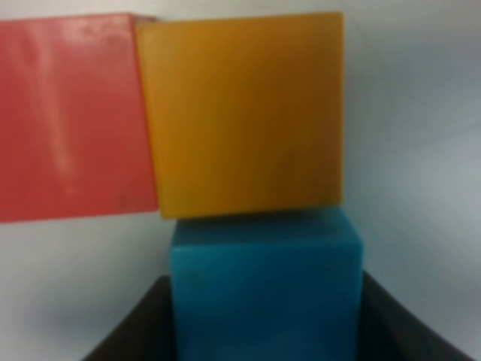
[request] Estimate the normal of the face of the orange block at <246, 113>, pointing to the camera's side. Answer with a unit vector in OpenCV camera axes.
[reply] (0.09, 0.24, -0.97)
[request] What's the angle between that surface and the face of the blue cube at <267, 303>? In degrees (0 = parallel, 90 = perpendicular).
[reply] 4 degrees
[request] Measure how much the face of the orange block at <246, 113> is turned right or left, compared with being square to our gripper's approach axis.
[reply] Right by 5 degrees
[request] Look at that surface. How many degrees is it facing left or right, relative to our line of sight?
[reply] Right by 6 degrees
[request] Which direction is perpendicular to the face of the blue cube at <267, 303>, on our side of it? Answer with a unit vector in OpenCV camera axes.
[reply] (0.02, 0.25, -0.97)
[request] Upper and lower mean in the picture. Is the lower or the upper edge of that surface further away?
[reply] Lower
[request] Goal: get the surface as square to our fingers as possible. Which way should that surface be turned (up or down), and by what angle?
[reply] Turn it down by 8 degrees
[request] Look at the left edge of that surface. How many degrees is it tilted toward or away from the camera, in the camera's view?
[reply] Toward by 5 degrees
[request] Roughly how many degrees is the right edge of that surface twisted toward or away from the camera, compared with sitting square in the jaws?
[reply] Away by 1 degree
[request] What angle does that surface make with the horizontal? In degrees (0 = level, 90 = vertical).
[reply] 7 degrees
